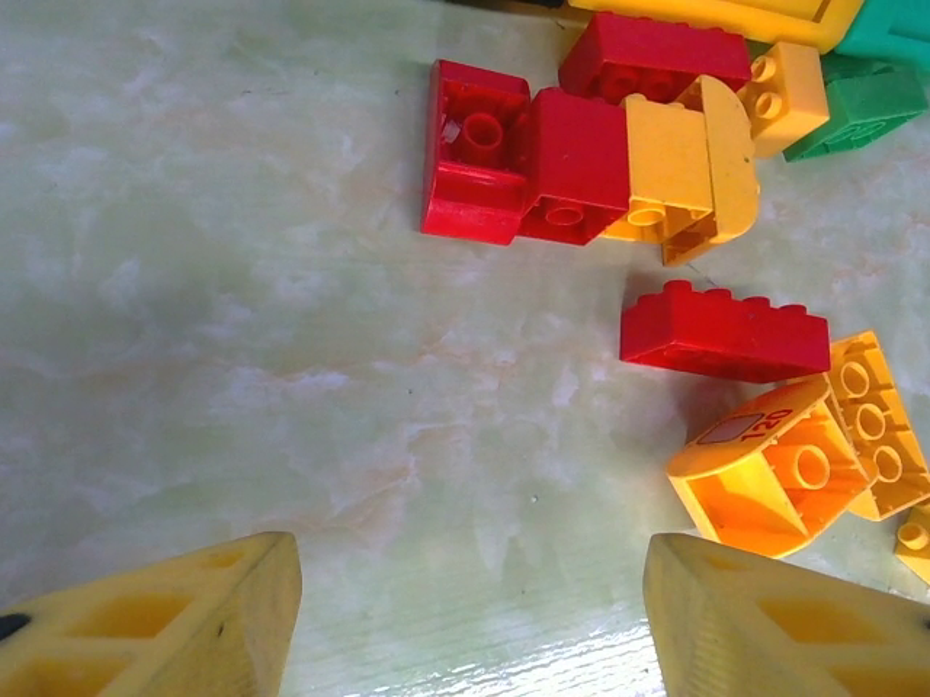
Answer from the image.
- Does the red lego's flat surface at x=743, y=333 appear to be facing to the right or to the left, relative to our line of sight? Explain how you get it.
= Normal (right, down, forward): x=0.27, y=-0.19, z=-0.94
Result: To the right
